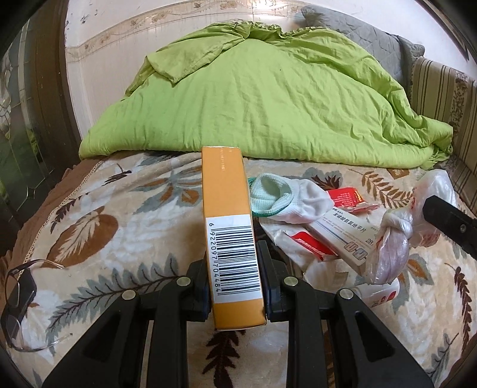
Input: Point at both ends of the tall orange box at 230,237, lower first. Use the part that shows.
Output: 240,329 and 221,144
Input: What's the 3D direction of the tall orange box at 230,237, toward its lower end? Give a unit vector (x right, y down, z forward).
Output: [0.11, 0.88, -0.46]
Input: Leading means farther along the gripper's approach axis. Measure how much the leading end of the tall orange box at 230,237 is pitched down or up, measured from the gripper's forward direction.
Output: 48° up
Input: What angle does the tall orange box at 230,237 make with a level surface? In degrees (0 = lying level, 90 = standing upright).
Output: 24°
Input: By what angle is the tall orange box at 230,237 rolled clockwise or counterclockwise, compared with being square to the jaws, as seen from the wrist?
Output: 8° counterclockwise
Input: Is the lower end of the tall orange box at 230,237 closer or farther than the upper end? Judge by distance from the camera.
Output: closer
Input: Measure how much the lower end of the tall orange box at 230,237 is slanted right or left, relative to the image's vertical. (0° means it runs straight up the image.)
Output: 6° right
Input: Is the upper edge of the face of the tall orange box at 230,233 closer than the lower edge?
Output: no
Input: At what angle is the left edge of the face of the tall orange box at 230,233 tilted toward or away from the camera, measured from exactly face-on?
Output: 2° toward the camera
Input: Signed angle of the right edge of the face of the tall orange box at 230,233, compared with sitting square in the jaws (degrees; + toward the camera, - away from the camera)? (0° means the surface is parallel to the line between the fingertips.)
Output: -3
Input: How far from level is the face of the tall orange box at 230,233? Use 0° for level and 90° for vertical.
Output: 24°
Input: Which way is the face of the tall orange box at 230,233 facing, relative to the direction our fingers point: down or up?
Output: up
